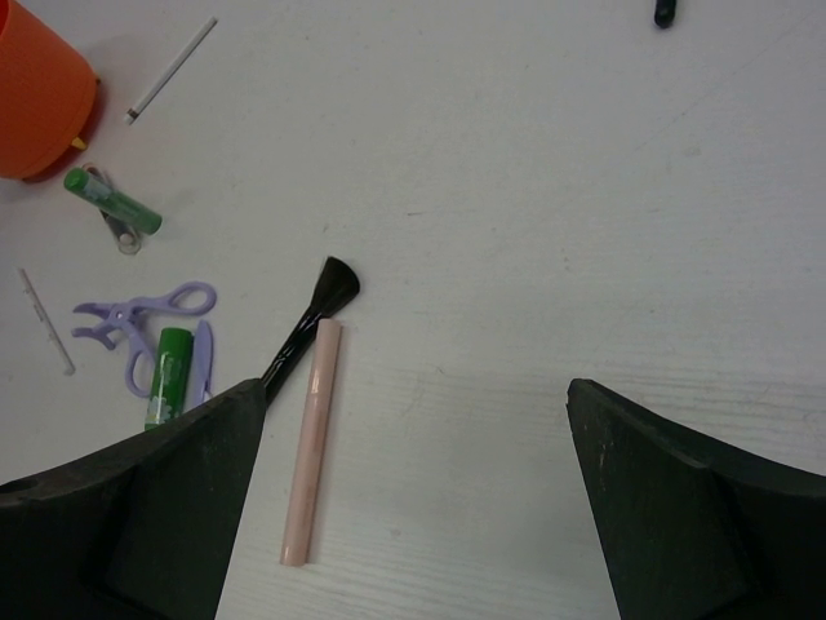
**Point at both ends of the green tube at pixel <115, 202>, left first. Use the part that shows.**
<66, 174> and <158, 228>

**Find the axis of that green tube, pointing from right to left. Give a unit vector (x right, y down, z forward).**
x=-0.38, y=-0.34, z=-0.86

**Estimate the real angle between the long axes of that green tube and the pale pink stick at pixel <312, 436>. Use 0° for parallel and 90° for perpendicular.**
89°

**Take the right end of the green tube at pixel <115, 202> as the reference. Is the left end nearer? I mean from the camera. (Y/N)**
Y

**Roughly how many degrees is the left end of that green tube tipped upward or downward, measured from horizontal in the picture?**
up by 30°

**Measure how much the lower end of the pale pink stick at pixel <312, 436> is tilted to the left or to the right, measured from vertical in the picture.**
left by 9°

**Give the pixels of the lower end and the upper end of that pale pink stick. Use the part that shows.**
<293, 566> and <330, 319>

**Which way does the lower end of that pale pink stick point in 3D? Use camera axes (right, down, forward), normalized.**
x=-0.10, y=0.94, z=-0.31

